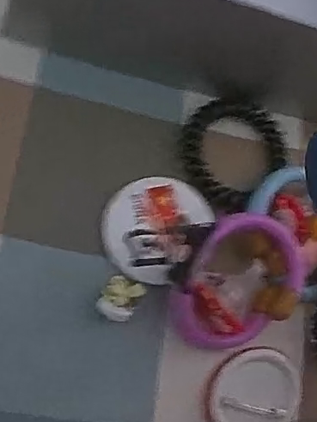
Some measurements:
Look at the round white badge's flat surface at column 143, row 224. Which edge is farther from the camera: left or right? Right.
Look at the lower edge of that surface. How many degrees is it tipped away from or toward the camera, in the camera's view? 12° toward.
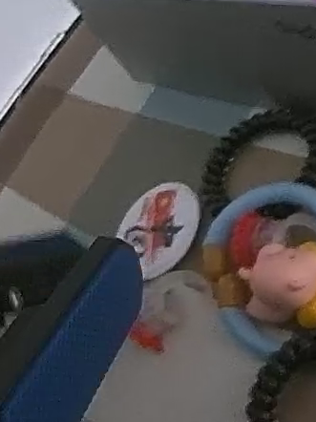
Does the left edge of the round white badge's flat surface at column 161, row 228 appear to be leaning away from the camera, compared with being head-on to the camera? Yes.
